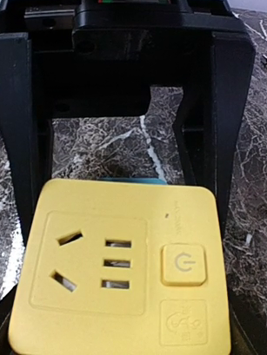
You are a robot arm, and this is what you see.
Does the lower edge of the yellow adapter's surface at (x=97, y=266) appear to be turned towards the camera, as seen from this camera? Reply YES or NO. YES
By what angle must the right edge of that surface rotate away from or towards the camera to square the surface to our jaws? turn it towards the camera by 2°
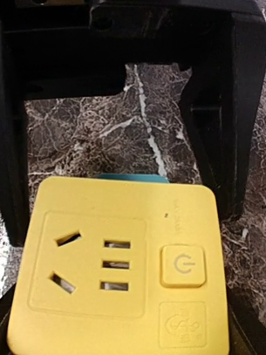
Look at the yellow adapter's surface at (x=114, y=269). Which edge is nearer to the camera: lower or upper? the lower edge
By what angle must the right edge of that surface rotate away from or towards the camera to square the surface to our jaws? turn it towards the camera by 4°
